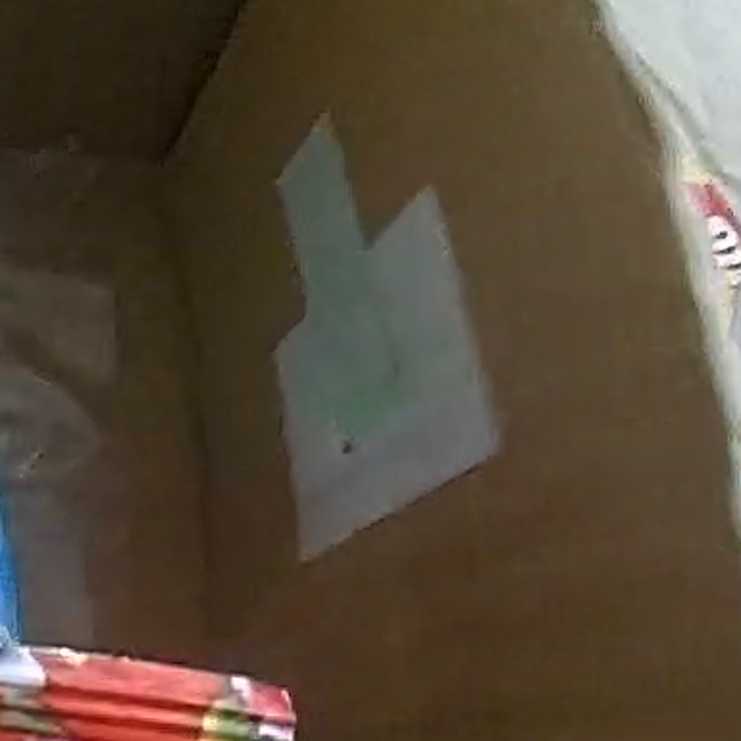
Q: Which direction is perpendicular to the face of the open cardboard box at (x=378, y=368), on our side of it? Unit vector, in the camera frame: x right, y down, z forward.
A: (-0.86, -0.13, -0.50)
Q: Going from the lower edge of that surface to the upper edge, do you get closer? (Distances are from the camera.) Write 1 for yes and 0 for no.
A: 0
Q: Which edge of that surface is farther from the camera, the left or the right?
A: Left.
